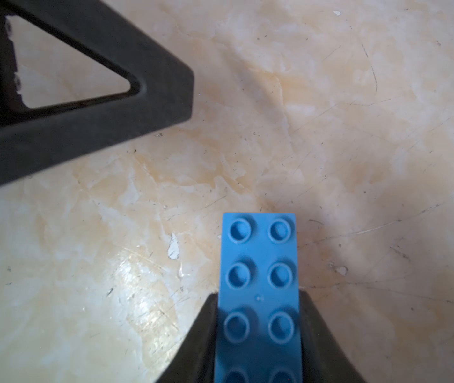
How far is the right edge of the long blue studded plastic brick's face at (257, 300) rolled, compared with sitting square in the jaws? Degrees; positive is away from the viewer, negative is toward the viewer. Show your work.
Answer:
Normal (right, down, forward): (-0.12, -0.23, -0.96)
Line between the fingertips: (0.99, 0.01, -0.14)
Result: 1
